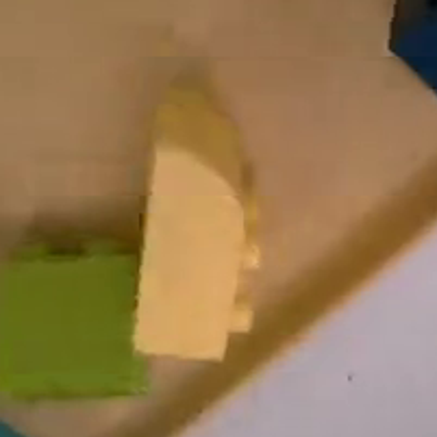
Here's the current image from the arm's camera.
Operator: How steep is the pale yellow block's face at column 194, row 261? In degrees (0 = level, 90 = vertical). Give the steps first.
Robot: Normal (right, down, forward): (0.02, 0.49, -0.87)
Up: (0.01, 0.49, -0.87)
Result: 1°
